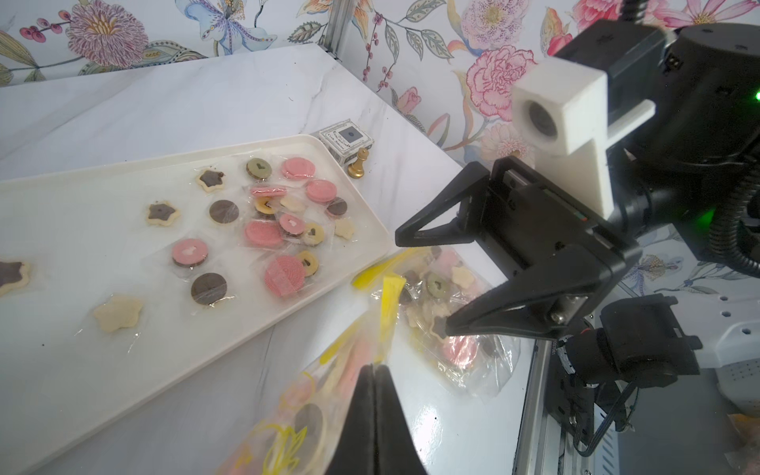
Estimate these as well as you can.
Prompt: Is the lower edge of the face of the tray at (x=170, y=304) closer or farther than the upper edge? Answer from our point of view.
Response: Closer.

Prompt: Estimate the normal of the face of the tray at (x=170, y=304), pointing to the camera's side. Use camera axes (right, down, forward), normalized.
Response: (0.37, -0.52, -0.77)

